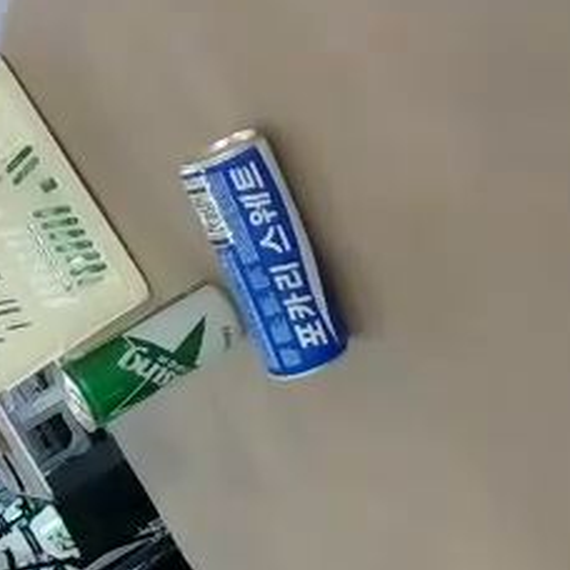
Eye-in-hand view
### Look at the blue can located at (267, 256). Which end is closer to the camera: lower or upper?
Upper

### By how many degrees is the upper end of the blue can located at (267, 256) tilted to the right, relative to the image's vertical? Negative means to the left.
-22

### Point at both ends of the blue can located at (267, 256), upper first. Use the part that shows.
(218, 141) and (312, 373)

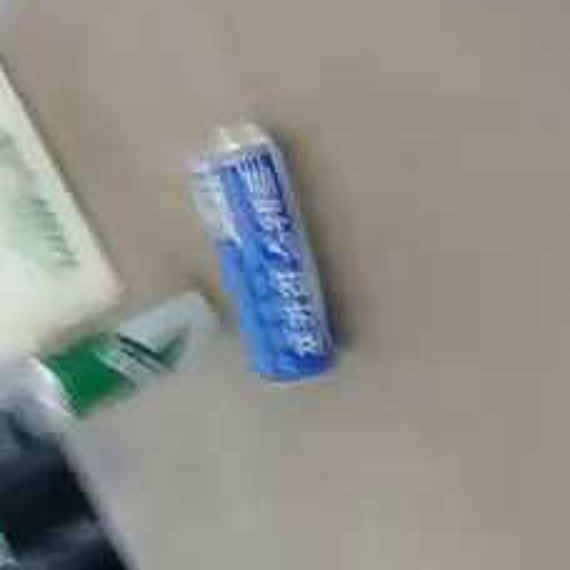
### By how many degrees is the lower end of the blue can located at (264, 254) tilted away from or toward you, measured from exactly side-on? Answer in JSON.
{"direction": "away", "degrees": 13}

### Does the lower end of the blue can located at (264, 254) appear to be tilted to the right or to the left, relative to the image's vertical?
Right

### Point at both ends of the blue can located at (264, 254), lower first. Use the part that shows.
(300, 381) and (224, 128)

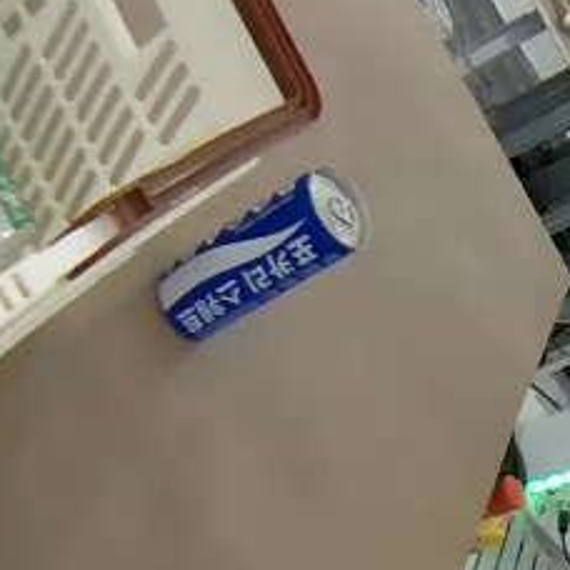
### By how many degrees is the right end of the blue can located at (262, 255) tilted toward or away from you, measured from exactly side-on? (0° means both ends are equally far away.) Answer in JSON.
{"direction": "toward", "degrees": 32}

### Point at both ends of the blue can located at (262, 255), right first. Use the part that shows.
(358, 194) and (168, 319)

